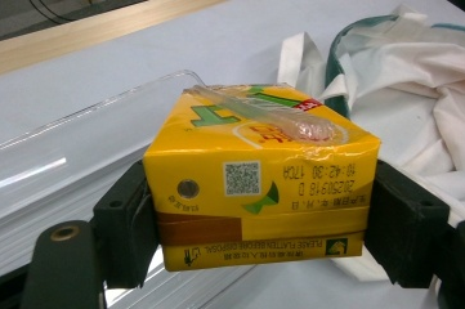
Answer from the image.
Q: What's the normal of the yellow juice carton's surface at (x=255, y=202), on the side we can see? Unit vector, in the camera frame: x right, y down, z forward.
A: (0.04, 0.33, -0.94)
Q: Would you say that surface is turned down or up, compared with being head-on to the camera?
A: down
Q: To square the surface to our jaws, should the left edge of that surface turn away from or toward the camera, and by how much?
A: turn it away from the camera by 2 degrees
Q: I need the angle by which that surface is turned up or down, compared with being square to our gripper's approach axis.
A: down by 2 degrees
